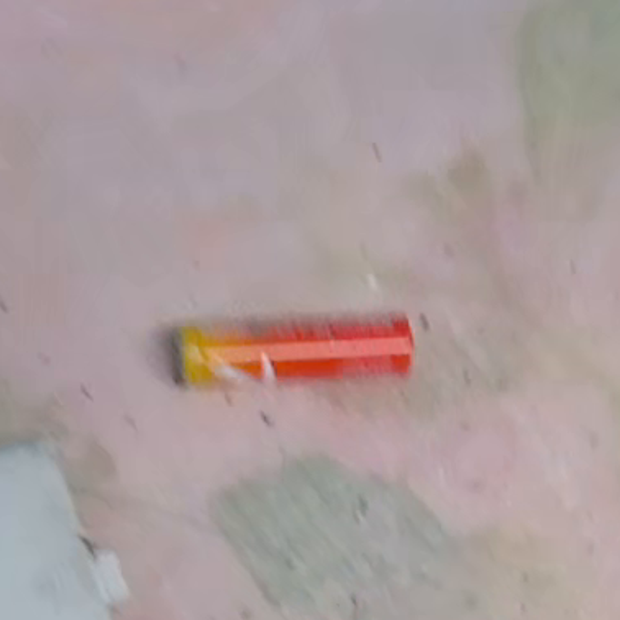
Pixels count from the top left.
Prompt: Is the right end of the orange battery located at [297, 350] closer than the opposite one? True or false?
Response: False.

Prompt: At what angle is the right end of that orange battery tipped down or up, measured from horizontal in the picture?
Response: 4° up.

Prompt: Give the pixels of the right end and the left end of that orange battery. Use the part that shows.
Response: [414, 342] and [178, 358]

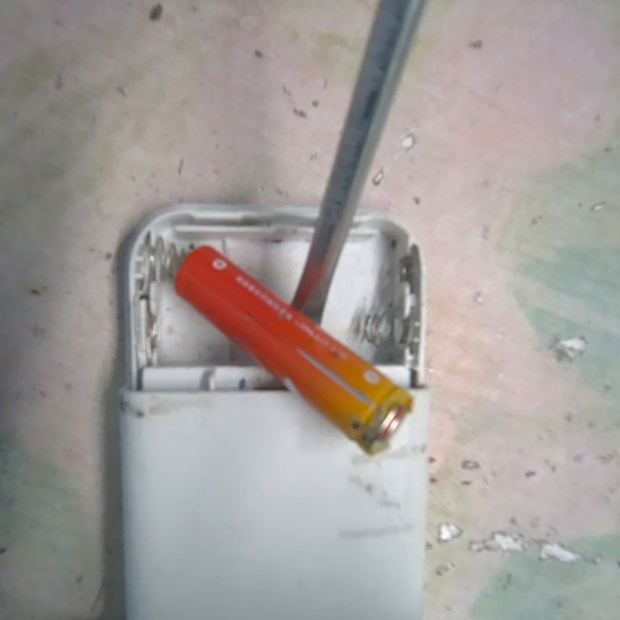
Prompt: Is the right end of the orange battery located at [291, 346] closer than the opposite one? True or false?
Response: True.

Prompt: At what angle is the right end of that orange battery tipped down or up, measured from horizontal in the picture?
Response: 40° down.

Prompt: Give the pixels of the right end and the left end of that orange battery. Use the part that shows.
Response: [396, 434] and [186, 258]

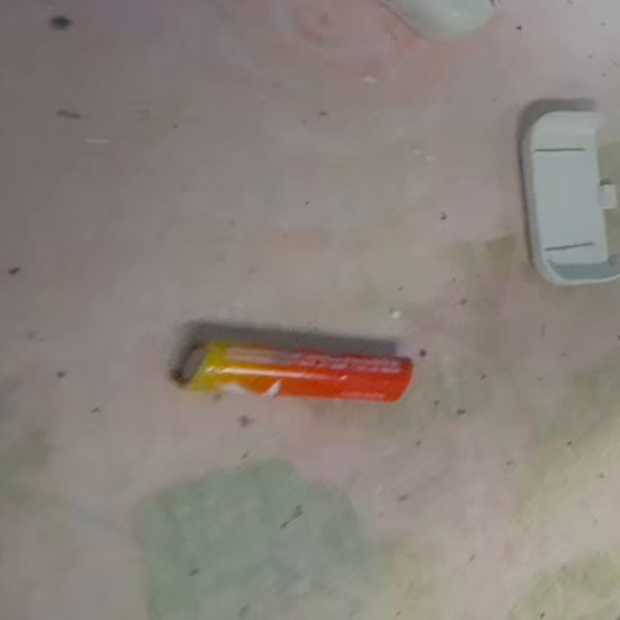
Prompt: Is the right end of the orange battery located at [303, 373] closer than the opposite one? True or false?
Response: False.

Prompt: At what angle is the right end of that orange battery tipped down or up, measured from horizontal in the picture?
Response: 5° down.

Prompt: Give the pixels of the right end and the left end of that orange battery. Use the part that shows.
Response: [409, 381] and [181, 363]

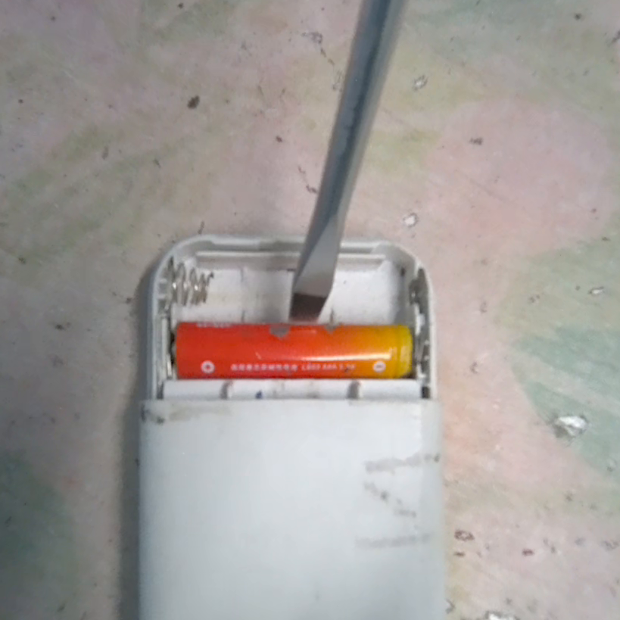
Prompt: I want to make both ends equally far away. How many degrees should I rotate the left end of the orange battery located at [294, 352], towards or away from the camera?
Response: Turn it 3° away from the camera.

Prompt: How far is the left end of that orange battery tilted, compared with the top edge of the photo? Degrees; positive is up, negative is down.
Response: 1

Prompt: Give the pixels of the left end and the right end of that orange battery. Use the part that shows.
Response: [175, 350] and [412, 354]

